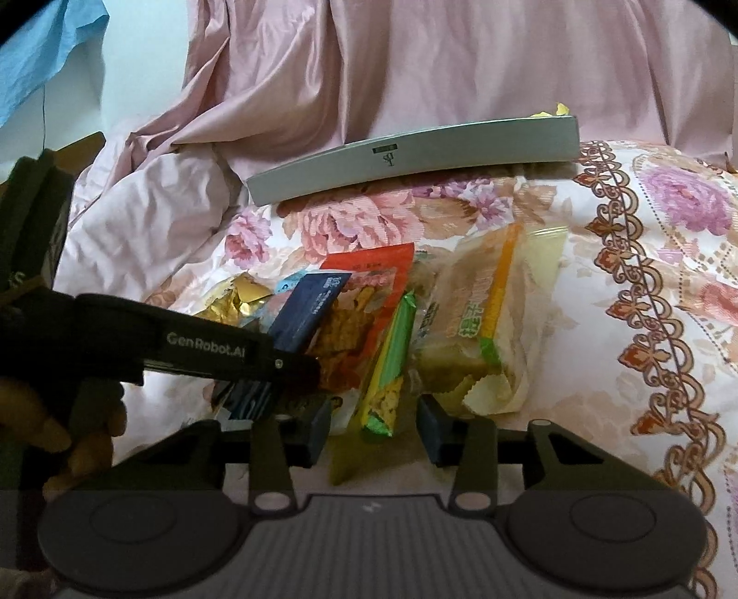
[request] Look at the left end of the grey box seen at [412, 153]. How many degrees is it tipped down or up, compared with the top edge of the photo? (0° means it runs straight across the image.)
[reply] down by 9°
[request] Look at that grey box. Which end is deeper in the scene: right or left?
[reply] left
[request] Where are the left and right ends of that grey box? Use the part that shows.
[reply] [248, 194] and [580, 139]
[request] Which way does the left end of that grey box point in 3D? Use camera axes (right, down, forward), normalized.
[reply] (-0.87, 0.00, 0.49)
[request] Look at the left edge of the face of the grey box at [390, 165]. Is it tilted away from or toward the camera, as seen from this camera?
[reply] away
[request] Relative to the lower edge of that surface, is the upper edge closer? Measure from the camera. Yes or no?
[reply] yes
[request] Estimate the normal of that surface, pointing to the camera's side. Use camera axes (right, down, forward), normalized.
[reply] (-0.38, 0.65, -0.66)
